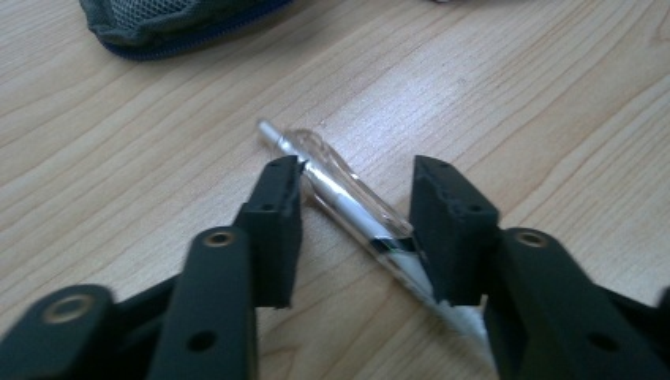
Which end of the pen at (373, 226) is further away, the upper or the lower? the upper end
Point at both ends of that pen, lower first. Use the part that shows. (487, 360) and (272, 109)
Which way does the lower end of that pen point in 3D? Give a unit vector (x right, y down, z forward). [0.62, 0.73, -0.29]
